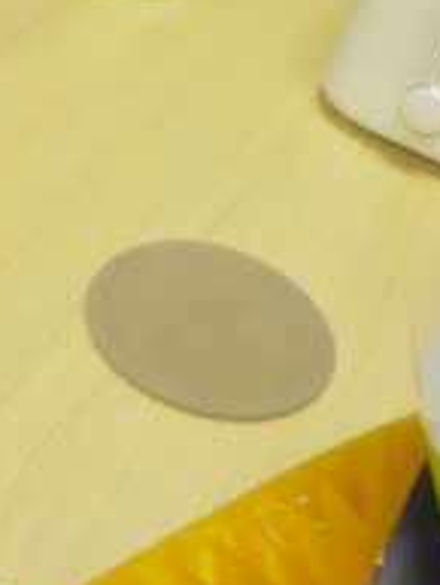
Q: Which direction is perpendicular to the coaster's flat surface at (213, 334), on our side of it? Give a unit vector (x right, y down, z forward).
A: [0.21, -0.70, -0.68]
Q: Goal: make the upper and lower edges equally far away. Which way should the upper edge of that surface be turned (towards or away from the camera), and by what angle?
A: Turn it towards the camera by 43 degrees.
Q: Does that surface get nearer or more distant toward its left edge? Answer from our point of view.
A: Nearer.
